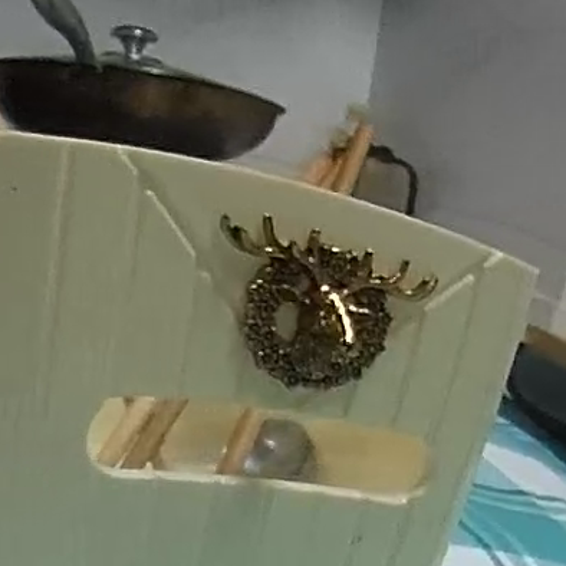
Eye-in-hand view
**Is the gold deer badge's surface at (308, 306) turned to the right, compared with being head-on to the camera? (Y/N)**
Y

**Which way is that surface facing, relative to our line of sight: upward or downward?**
Down.

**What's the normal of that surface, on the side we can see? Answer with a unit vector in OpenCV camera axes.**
[0.48, 0.19, -0.86]

